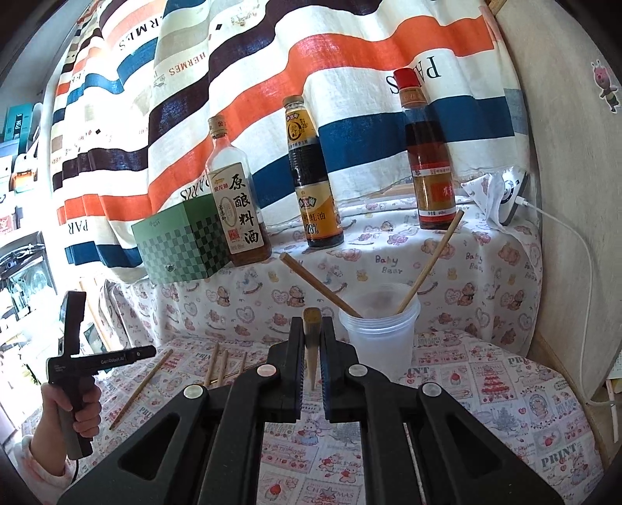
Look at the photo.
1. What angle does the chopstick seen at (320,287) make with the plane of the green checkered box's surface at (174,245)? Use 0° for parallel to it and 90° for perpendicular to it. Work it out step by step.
Ends: right (360,319); left (280,254)
Axis, left to right (right, down, forward): [0.60, 0.56, 0.58]
Other normal: [-0.22, 0.36, -0.91]
Result: 27°
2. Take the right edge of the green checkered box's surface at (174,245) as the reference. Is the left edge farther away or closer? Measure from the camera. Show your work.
Normal (right, down, forward): [-0.22, 0.36, -0.91]
Result: Farther away
